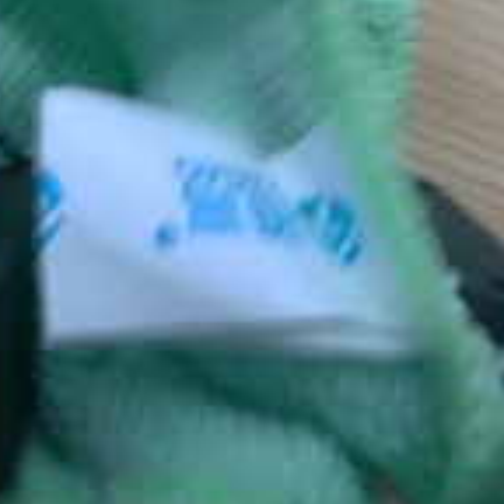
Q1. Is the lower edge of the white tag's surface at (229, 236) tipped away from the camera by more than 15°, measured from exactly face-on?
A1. no

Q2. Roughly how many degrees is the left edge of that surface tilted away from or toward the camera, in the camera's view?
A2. toward by 7°

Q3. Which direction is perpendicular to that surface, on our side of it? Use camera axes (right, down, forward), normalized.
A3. x=0.13, y=-0.42, z=-0.90

